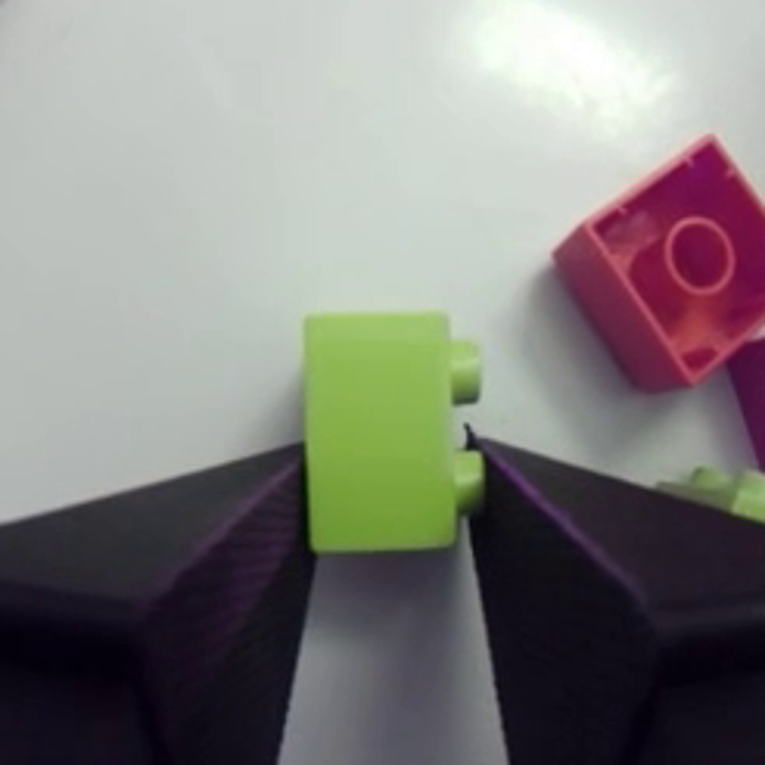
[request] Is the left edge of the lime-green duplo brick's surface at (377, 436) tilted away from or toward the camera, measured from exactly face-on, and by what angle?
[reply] 2° toward the camera
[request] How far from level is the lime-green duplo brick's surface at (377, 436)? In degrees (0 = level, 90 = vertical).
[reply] 6°
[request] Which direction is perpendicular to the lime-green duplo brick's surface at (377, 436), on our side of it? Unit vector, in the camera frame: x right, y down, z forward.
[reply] (0.03, 0.05, -1.00)
